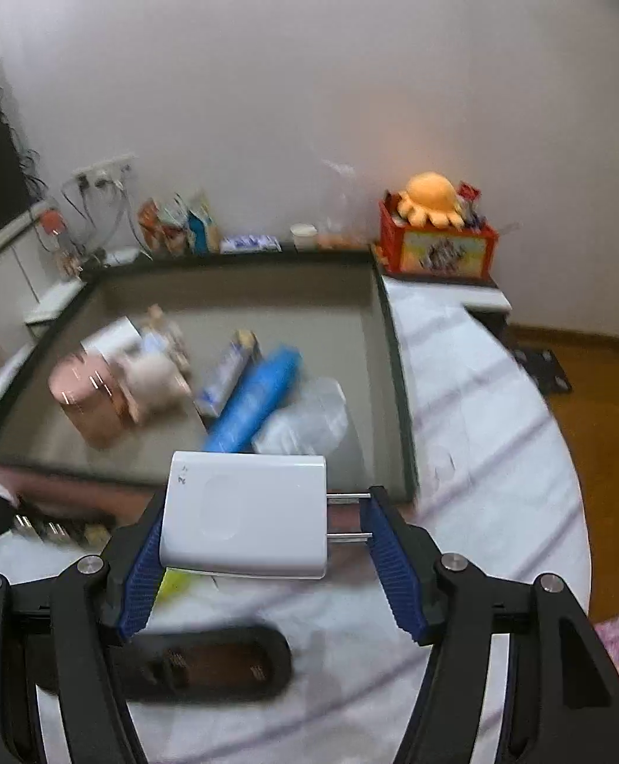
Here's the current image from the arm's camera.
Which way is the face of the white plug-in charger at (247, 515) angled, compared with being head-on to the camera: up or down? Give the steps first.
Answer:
Normal (right, down, forward): [0.15, -0.60, -0.78]
Result: up
